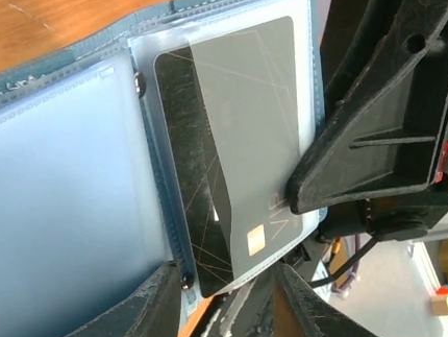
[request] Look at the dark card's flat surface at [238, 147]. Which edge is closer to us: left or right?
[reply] the left edge
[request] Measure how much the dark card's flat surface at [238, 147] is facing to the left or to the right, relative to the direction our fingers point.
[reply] 40° to the right
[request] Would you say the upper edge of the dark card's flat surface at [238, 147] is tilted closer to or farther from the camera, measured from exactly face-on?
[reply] closer to the camera
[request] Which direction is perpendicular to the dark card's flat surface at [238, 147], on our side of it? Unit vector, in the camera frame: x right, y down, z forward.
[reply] [0.60, 0.27, -0.76]
